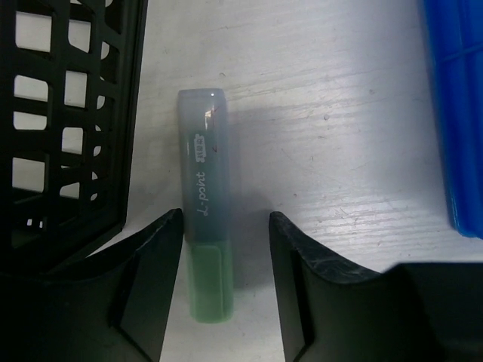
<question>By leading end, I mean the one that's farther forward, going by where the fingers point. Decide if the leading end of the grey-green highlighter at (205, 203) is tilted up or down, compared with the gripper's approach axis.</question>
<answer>up</answer>
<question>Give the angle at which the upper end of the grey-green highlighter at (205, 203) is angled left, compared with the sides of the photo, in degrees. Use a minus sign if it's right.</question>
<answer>2</answer>
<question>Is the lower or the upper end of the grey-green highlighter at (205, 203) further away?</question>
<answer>lower</answer>
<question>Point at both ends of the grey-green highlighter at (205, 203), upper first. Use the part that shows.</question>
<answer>(202, 88) and (209, 323)</answer>
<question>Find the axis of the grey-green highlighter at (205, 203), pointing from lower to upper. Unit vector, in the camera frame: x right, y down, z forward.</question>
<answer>x=-0.01, y=-1.00, z=-0.09</answer>
